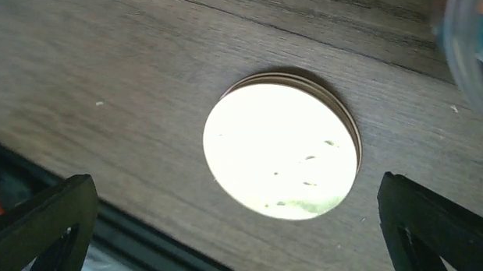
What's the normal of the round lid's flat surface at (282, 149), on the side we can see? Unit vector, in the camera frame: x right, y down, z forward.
[-0.35, 0.45, -0.82]
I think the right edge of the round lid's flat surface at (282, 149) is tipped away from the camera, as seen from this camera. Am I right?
No.
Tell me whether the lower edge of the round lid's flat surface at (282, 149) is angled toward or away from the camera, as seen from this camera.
Away from the camera.
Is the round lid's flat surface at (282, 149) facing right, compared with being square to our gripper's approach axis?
No.
